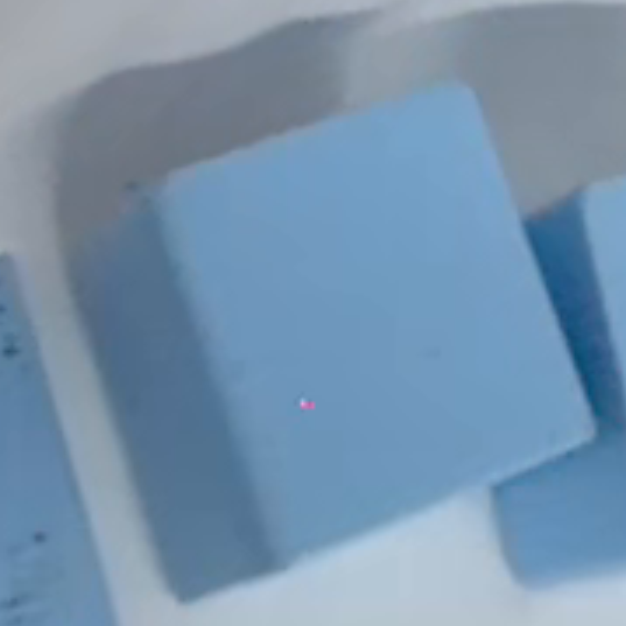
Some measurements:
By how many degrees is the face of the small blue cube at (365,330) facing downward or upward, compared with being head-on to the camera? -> Upward by 9 deg
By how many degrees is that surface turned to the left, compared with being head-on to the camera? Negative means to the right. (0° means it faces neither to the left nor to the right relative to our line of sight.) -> -19
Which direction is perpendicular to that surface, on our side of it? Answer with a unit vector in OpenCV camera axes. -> x=0.30, y=-0.15, z=-0.94
